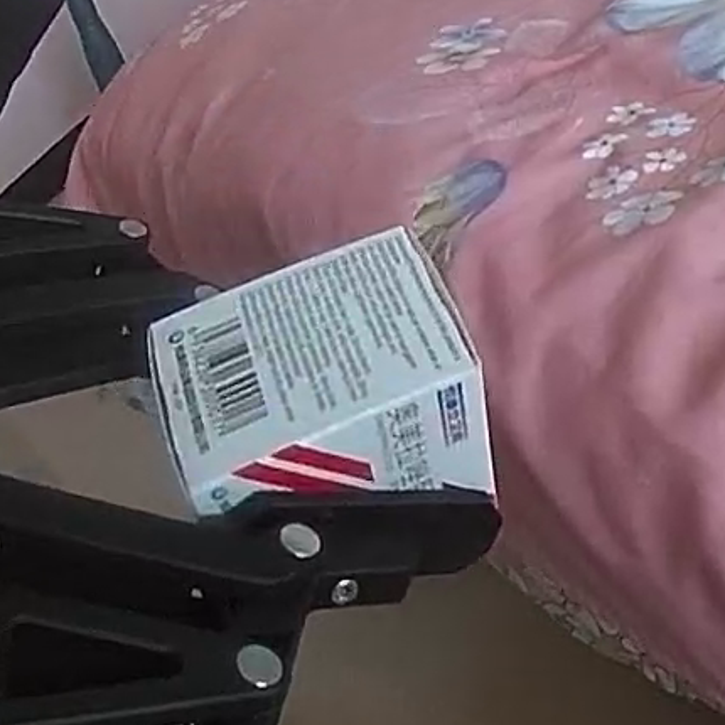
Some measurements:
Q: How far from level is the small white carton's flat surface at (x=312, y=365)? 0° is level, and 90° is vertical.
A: 16°.
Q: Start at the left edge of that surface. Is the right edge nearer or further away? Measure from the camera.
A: Nearer.
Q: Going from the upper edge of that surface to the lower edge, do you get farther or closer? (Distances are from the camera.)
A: Closer.
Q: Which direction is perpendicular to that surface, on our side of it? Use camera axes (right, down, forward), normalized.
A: [-0.19, -0.69, -0.70]
